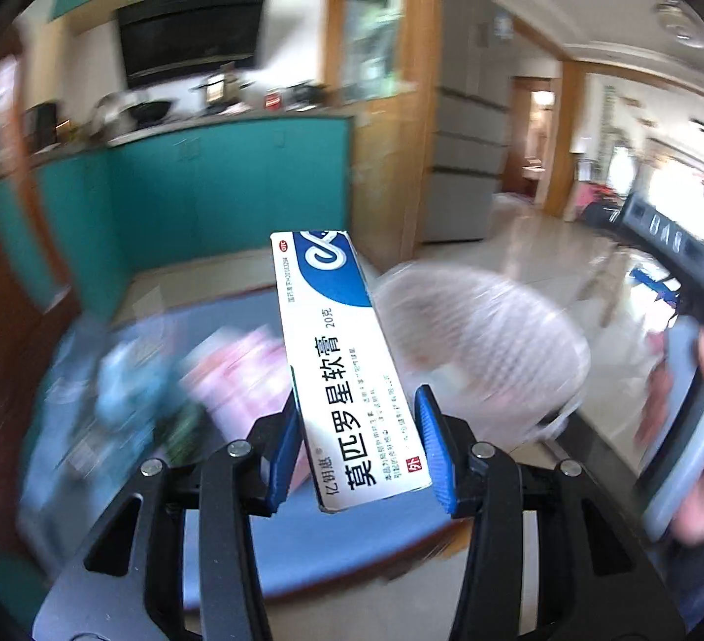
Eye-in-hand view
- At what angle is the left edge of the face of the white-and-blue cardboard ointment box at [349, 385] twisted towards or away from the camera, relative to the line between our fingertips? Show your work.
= Normal (right, down, forward): x=0.12, y=-0.56, z=-0.82
Line between the fingertips: x=1.00, y=0.01, z=-0.02
Result: 8° towards the camera
